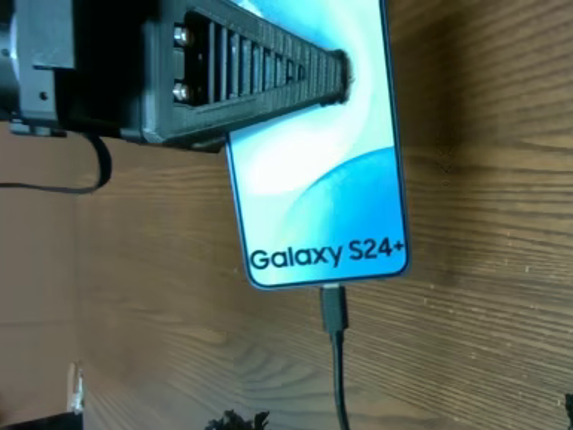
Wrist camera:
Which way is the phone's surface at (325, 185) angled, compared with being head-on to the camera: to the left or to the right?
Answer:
left
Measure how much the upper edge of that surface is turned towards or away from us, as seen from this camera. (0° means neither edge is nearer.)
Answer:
1 degree towards
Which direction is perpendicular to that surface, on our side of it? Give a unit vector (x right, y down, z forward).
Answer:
x=-0.32, y=0.08, z=-0.94
